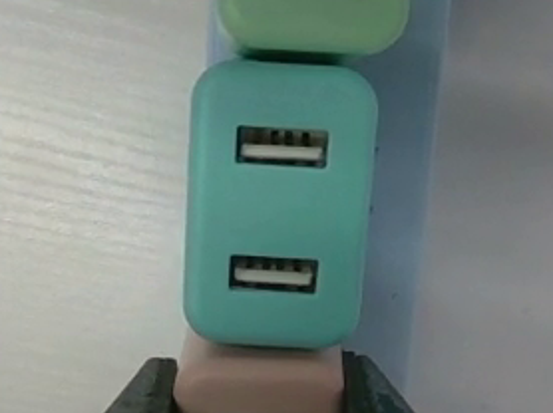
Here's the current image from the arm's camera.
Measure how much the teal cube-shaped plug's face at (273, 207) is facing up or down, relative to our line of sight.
Down by 6 degrees.
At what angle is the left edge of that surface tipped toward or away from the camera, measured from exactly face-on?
Toward the camera by 1 degree.
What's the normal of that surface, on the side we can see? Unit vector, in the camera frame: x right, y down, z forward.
(0.02, 0.10, -0.99)
